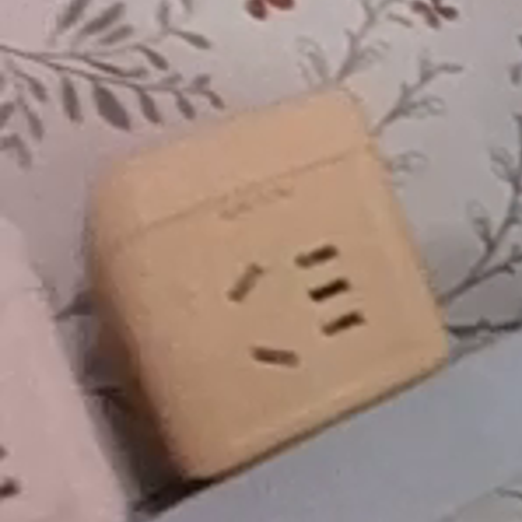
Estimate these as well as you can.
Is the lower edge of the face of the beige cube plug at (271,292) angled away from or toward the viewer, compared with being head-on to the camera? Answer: Toward
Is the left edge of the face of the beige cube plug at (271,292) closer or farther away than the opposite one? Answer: Closer
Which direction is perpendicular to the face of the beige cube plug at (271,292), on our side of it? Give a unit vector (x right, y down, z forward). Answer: x=0.19, y=-0.26, z=-0.95
